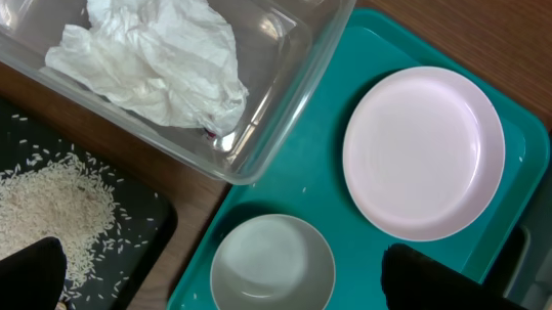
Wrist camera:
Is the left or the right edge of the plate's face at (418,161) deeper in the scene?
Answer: Right
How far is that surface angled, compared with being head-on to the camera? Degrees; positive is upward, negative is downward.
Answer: -7
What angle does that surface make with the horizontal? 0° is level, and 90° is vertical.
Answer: 1°
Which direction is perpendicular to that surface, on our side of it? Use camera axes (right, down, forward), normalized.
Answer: [0.26, 0.08, -0.96]
